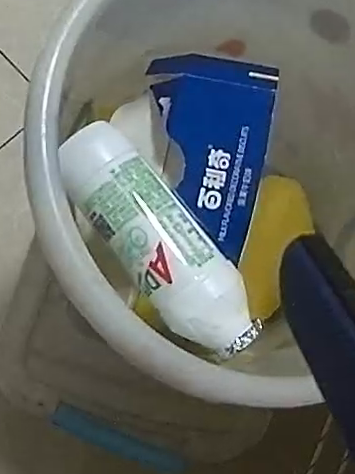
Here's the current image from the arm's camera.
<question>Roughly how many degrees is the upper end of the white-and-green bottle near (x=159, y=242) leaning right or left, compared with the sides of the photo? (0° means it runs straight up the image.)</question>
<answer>left by 37°</answer>
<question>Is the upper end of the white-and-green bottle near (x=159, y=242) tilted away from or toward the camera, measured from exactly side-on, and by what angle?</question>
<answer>away by 6°</answer>
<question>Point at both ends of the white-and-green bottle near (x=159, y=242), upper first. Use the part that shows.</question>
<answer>(x=75, y=132) and (x=242, y=350)</answer>
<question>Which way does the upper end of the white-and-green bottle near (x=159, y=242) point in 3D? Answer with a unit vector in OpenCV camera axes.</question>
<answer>x=-0.61, y=-0.79, z=0.09</answer>
